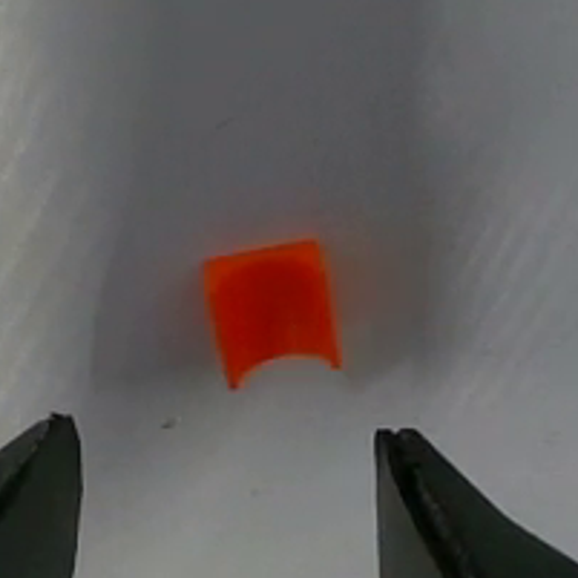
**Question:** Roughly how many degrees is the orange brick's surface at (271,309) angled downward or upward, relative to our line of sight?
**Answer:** Down by 19 degrees.

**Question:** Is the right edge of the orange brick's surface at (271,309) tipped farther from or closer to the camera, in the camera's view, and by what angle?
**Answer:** Farther by 1 degree.

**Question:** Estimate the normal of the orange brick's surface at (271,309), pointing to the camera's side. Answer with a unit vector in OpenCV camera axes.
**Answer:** x=0.04, y=0.31, z=-0.95

